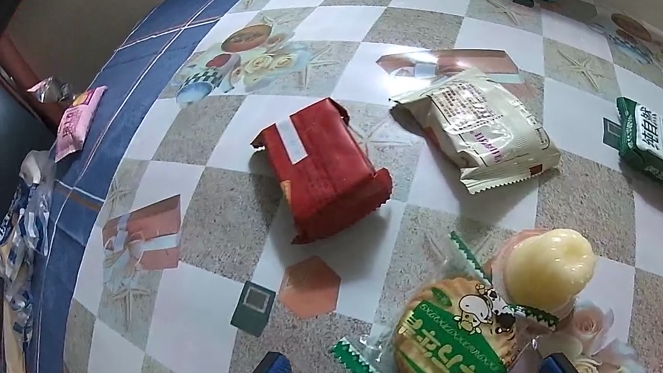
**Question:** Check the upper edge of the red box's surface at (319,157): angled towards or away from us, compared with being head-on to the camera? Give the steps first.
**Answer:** Normal (right, down, forward): [-0.36, -0.40, -0.84]
Result: away from us

